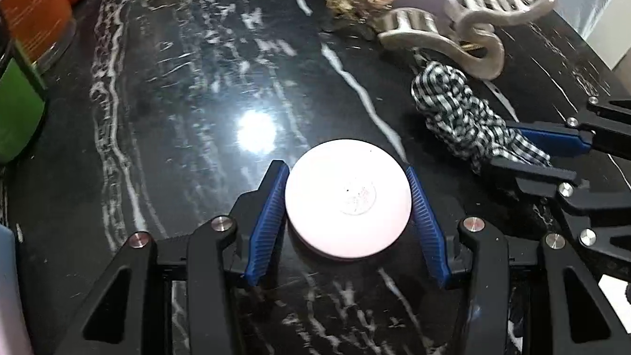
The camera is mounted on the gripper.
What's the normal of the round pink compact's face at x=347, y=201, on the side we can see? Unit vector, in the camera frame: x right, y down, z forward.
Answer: (0.02, -0.31, -0.95)
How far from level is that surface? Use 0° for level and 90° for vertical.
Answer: 5 degrees
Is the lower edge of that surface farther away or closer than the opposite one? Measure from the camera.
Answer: closer
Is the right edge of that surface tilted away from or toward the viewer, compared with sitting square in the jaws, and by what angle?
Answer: 6 degrees away
